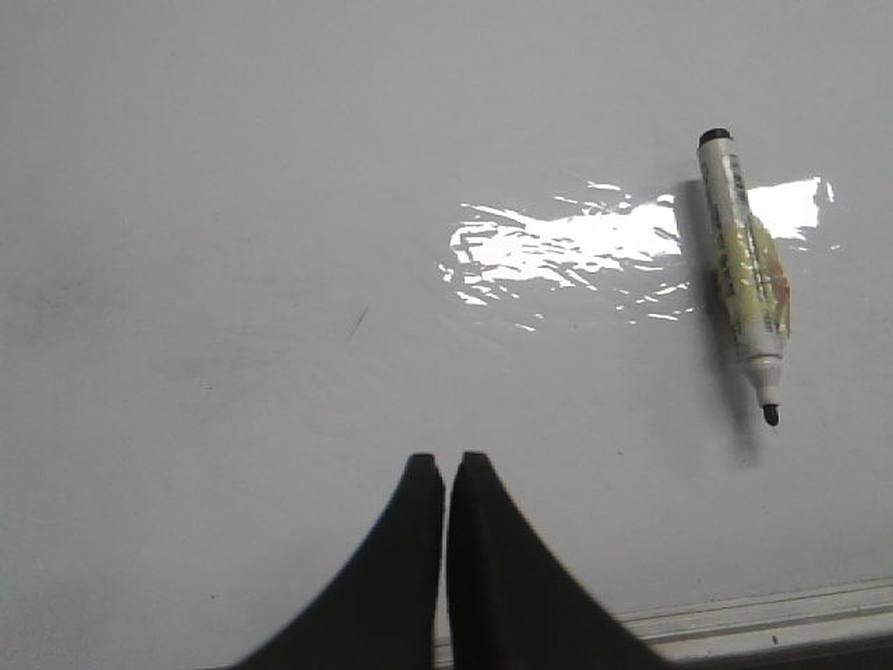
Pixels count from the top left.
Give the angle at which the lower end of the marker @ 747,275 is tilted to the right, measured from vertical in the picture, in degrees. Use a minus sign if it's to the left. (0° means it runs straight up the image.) 12
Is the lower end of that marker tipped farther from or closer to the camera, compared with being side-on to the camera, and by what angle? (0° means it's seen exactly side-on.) Closer by 19°
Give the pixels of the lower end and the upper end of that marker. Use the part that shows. 780,424 and 715,128
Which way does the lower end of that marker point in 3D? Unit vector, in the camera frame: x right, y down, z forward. (0.06, 0.95, -0.29)
